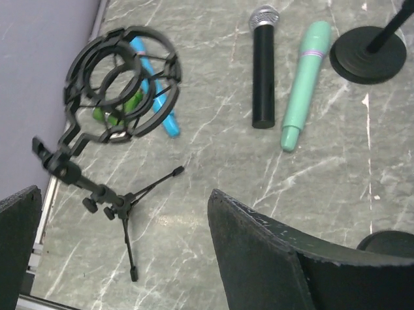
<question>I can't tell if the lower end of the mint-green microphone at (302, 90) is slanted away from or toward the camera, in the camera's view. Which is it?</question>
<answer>Toward.</answer>
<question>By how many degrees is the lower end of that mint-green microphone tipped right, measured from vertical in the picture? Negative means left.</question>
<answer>-15</answer>
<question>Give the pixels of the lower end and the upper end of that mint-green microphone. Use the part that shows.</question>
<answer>(286, 151) and (321, 21)</answer>
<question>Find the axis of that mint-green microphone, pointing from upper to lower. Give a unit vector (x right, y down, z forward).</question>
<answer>x=-0.29, y=0.93, z=-0.24</answer>
